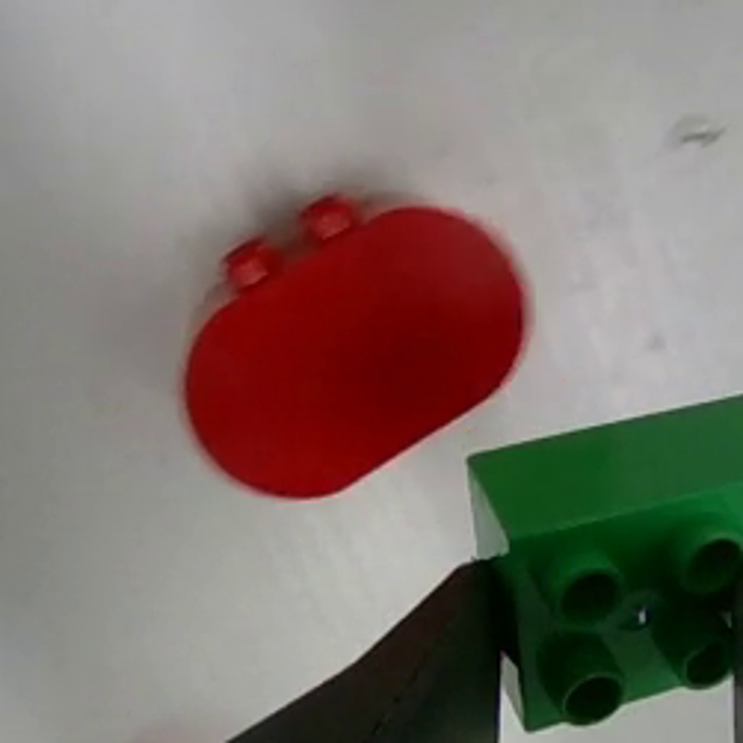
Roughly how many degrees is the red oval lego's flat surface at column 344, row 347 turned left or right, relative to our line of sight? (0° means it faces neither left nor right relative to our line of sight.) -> Right by 6 deg.
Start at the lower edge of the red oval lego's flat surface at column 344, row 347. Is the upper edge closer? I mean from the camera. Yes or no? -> Yes.
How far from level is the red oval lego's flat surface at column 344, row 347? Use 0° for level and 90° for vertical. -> 1 deg.
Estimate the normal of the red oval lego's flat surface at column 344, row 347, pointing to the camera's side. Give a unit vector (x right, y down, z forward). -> [0.12, 0.18, -0.98]
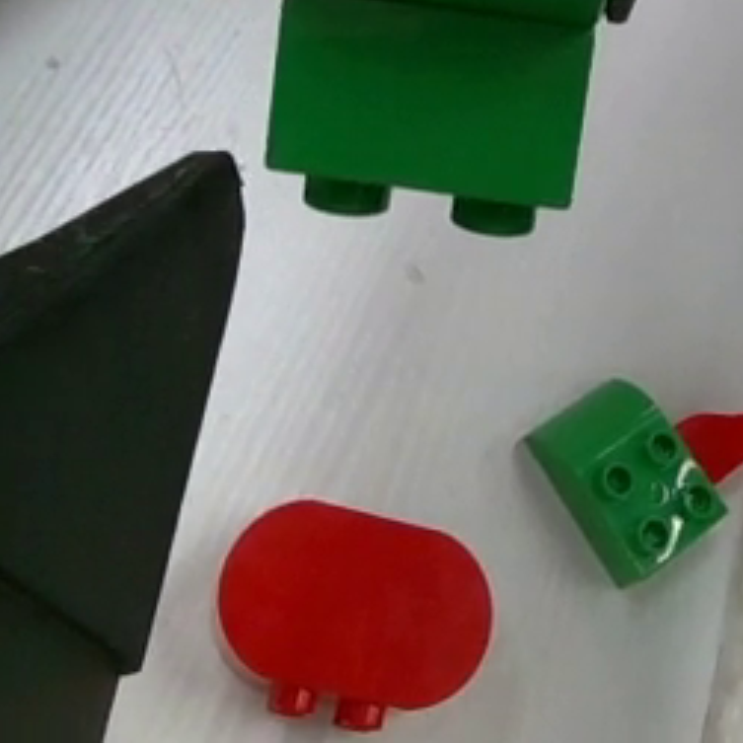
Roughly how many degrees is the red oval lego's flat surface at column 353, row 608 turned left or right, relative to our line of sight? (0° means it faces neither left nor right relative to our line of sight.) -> Right by 7 deg.
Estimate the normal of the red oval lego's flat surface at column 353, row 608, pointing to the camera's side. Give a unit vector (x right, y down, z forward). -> [0.14, -0.26, -0.96]
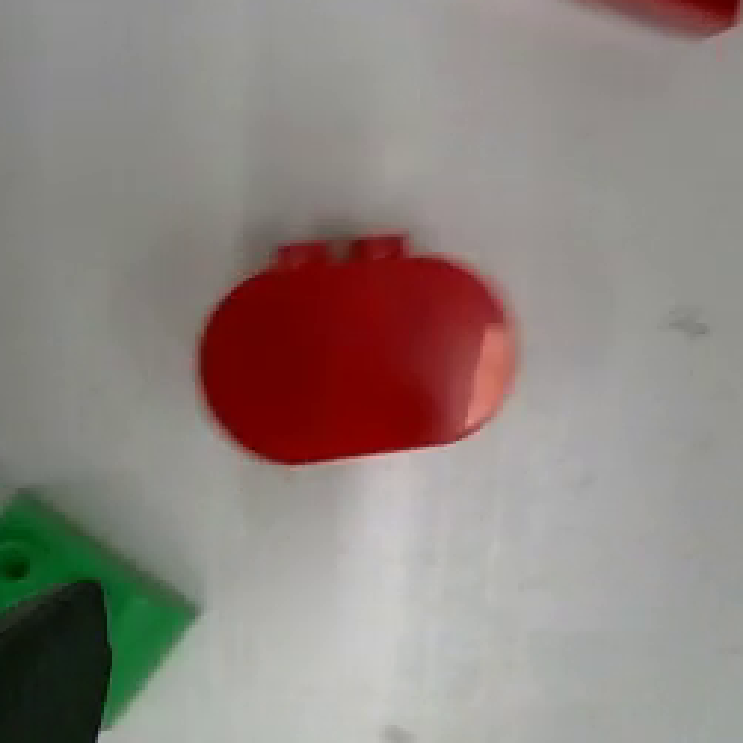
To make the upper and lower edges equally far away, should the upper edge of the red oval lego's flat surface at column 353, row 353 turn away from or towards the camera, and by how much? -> Turn it away from the camera by 3 deg.
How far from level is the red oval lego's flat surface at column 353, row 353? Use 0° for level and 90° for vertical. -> 1 deg.
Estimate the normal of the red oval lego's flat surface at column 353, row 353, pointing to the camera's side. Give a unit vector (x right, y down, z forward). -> [0.16, 0.07, -0.98]
